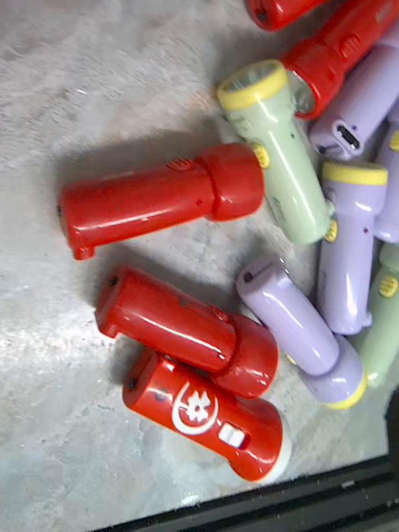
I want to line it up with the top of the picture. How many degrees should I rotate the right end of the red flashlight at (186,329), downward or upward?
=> Turn it 29 deg up.
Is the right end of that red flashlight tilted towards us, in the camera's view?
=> No.
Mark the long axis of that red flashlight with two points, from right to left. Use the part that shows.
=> (274,377) and (105,285)
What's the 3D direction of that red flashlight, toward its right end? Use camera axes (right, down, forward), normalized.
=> (0.76, 0.43, 0.49)
